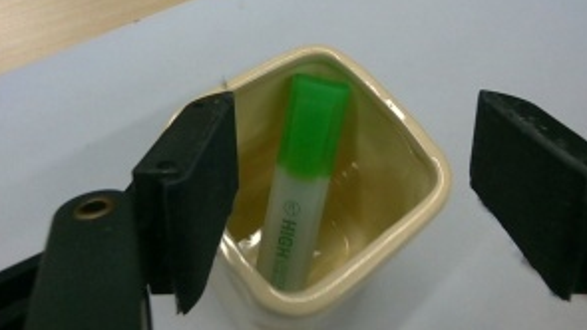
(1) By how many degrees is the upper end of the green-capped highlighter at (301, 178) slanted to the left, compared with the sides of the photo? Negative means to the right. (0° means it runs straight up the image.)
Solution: -12
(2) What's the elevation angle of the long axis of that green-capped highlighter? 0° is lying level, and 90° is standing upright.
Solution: 52°
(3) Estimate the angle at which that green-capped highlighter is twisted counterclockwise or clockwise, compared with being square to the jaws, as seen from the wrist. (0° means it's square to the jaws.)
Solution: clockwise by 11°
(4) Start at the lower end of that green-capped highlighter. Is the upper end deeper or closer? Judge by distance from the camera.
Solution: closer
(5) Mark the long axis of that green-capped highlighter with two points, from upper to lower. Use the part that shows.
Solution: (322, 78) and (278, 289)
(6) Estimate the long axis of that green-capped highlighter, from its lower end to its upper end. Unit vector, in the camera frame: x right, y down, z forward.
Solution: [0.17, -0.88, -0.44]
